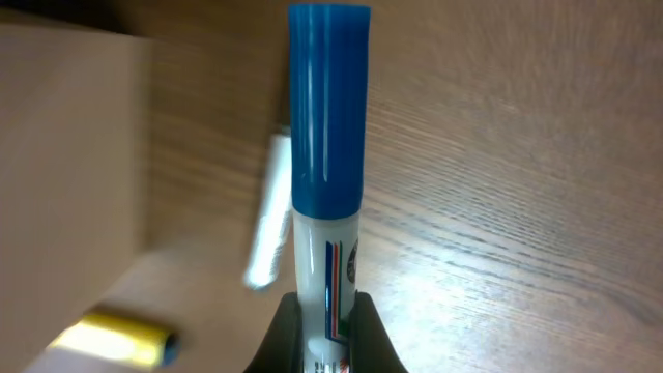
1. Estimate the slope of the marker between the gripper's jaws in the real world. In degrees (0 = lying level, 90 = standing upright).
1 degree
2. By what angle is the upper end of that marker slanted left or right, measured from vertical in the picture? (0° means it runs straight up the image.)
right by 1 degree
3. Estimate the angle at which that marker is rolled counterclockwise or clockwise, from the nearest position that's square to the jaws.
0 degrees
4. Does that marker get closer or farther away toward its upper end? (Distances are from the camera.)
closer
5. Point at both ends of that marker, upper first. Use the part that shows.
x=329, y=4 and x=325, y=372
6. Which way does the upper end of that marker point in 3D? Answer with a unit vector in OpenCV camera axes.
x=0.01, y=-0.93, z=-0.36
